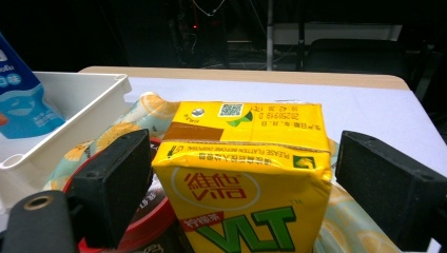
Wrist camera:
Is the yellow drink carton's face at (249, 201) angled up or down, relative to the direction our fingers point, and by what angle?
18 degrees down.
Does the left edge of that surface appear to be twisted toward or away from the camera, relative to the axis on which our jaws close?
Away.
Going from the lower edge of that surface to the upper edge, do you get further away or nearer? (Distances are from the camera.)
Nearer.
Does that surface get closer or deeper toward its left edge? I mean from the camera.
Deeper.
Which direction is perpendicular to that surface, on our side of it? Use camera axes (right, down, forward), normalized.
[-0.18, 0.58, -0.80]
